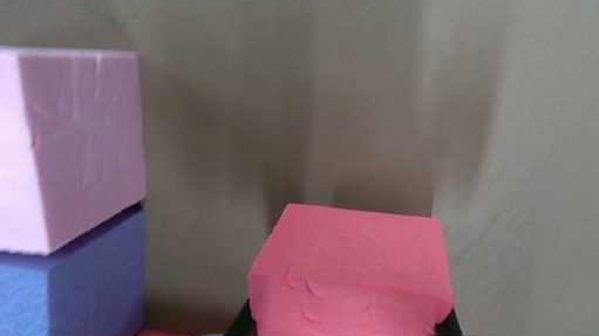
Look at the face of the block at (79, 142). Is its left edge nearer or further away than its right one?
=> nearer
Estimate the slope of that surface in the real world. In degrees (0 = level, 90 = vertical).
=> 88 degrees
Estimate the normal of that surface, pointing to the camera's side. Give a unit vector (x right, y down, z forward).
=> x=0.97, y=0.06, z=-0.23
